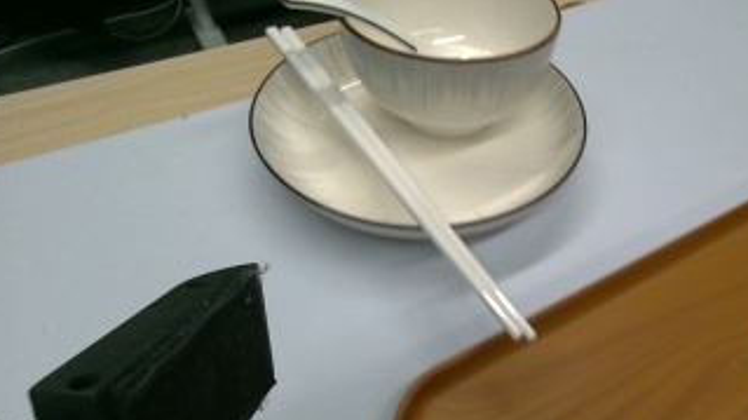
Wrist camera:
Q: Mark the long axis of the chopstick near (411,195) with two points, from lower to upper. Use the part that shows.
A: (530,343) and (273,24)
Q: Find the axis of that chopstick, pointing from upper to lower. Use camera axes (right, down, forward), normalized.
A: x=0.46, y=0.63, z=-0.62
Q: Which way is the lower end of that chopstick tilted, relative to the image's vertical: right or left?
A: right
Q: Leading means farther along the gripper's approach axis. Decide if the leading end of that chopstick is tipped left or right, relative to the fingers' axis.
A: left
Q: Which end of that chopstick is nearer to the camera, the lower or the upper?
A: lower
